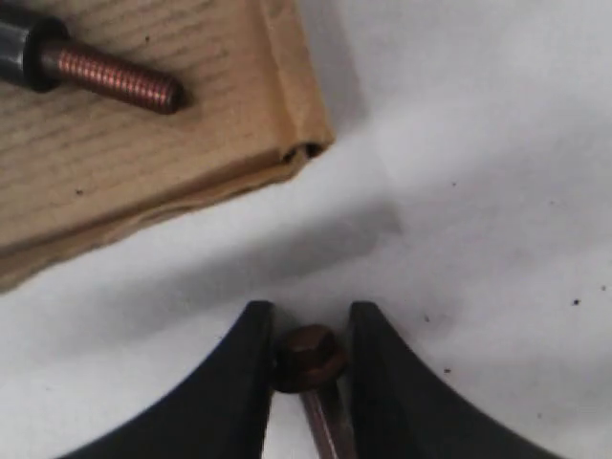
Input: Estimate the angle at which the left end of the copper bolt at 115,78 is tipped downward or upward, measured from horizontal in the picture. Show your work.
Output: Ends: left 39,50; right 182,103
Result: Up by 20 deg
